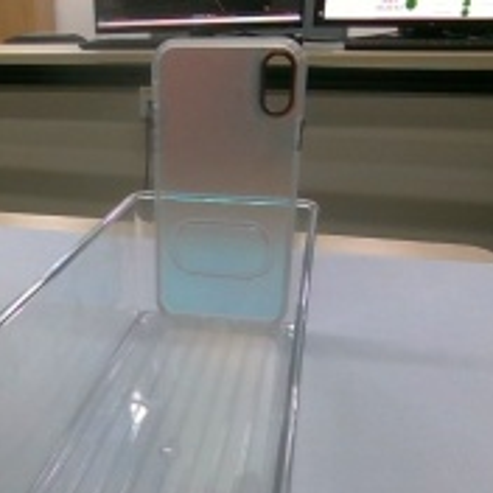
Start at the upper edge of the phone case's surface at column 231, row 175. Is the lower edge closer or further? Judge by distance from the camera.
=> Further.
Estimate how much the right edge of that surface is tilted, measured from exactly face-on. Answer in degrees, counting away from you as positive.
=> -7
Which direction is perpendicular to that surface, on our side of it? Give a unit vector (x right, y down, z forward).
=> (-0.09, 0.33, -0.94)
